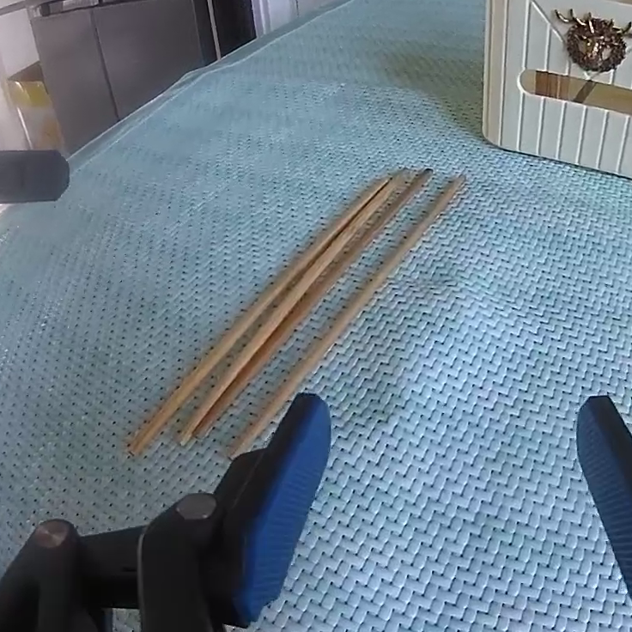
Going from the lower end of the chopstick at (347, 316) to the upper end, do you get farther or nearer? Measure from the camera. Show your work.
Ends: upper (463, 177); lower (234, 456)
Axis, lower to upper (right, down, forward): x=0.58, y=-0.66, z=0.48
Result: farther
